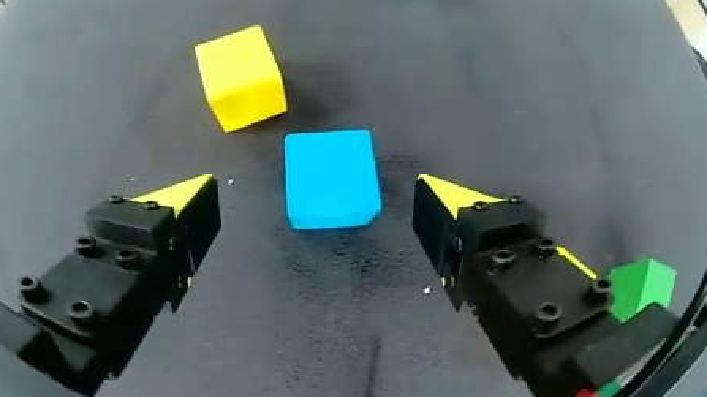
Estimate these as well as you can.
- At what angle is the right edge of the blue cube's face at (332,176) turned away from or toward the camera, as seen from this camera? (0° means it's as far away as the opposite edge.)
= 0°
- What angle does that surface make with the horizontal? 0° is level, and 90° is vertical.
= 2°
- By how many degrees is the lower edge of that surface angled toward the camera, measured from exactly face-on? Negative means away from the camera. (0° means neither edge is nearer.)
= 18
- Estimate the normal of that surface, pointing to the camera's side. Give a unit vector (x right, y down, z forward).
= [0.06, -0.24, -0.97]
